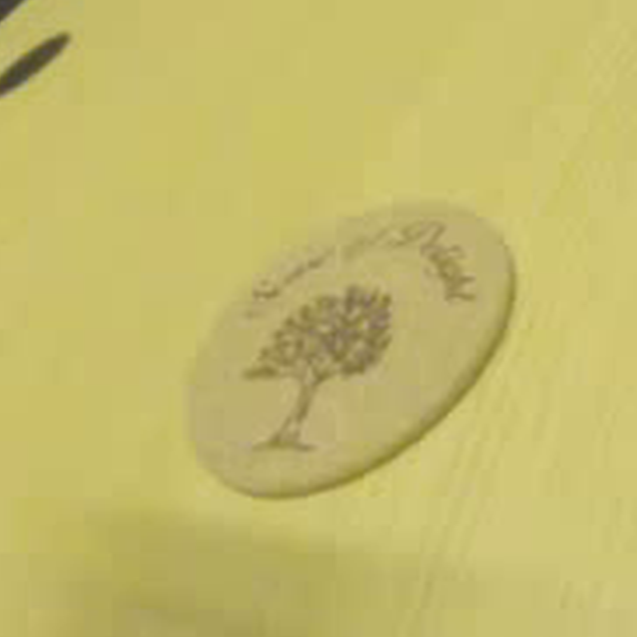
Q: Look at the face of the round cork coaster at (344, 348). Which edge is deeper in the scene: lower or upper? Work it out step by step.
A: Normal (right, down, forward): x=-0.51, y=-0.60, z=-0.61
Result: Upper
